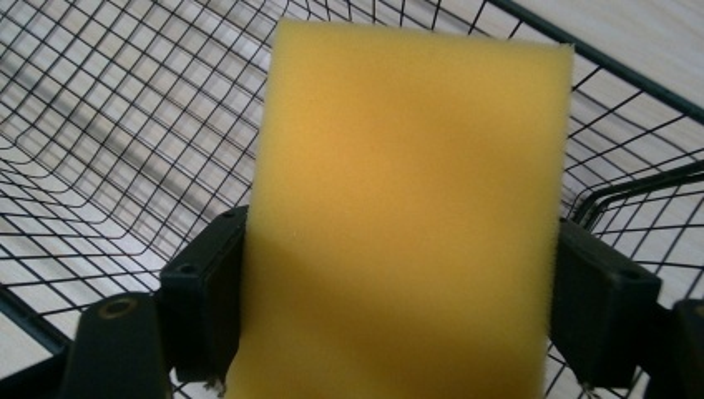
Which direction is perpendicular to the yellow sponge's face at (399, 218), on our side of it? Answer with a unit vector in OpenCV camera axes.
[-0.04, 0.01, -1.00]
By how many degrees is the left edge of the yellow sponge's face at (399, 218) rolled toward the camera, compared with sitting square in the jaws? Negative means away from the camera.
-3
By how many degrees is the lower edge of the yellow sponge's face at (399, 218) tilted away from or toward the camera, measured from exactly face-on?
3° away
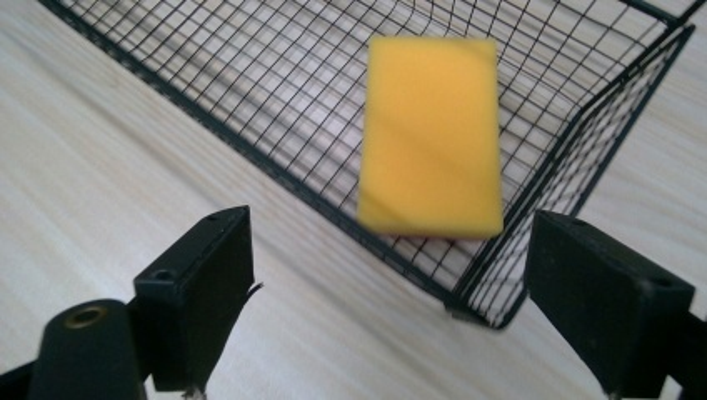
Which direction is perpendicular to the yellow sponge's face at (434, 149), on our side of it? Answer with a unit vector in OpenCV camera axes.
[-0.08, -0.25, -0.96]
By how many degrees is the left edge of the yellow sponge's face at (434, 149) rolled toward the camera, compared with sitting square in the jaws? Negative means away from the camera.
-5
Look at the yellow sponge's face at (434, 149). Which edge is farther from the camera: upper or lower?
Upper
